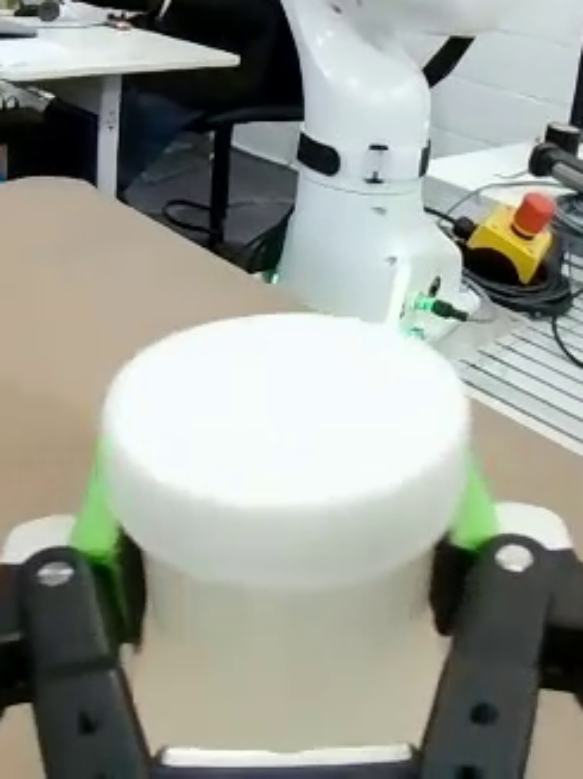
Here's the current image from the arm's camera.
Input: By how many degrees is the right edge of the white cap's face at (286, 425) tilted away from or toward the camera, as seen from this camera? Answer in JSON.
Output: {"direction": "toward", "degrees": 1}
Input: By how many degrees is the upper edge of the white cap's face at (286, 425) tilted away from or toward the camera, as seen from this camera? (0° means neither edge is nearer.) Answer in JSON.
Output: {"direction": "away", "degrees": 53}
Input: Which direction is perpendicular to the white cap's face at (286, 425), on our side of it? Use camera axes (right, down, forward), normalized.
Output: [-0.01, -0.83, -0.56]
